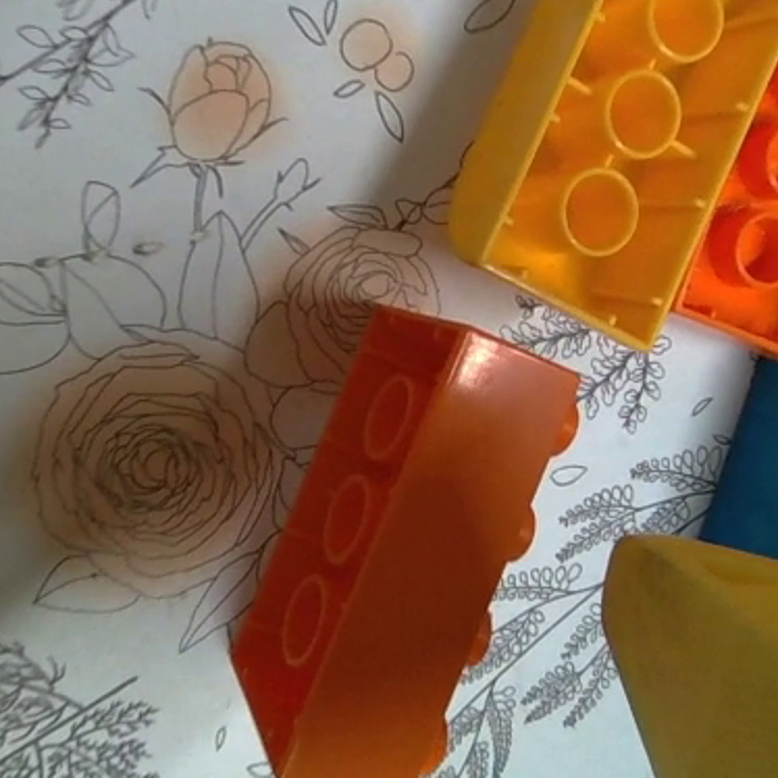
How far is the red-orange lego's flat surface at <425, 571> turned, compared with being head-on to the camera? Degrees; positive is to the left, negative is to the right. -28
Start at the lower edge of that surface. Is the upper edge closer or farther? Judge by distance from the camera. closer
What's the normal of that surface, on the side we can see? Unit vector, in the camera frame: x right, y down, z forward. x=0.42, y=0.15, z=-0.90
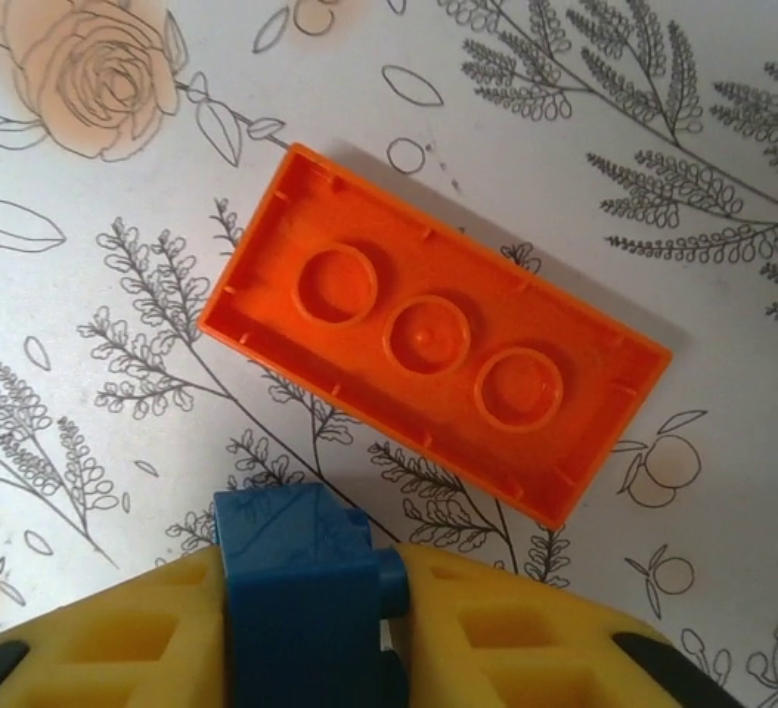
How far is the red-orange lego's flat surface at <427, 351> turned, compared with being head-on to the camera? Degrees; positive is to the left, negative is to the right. -10
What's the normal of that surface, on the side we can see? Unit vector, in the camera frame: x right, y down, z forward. x=0.11, y=0.02, z=-0.99
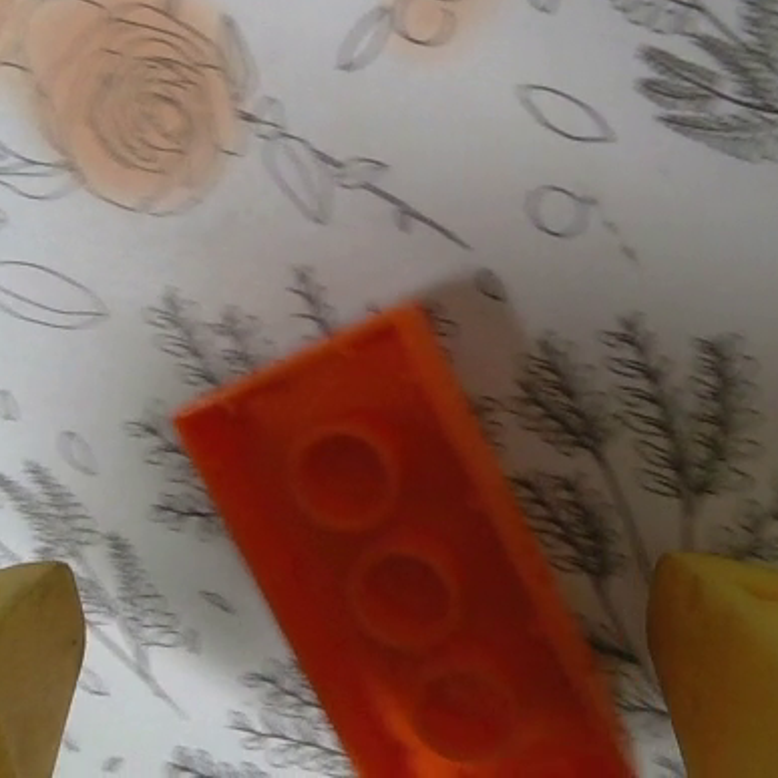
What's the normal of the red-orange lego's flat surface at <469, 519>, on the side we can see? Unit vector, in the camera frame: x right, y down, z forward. x=-0.16, y=0.23, z=-0.96
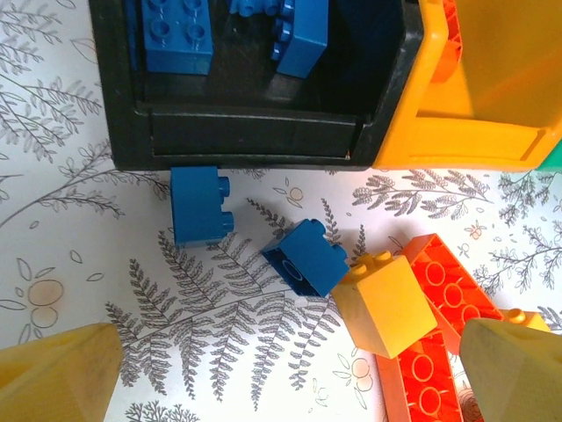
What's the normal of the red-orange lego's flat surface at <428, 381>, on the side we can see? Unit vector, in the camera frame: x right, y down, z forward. x=0.24, y=-0.22, z=-0.95
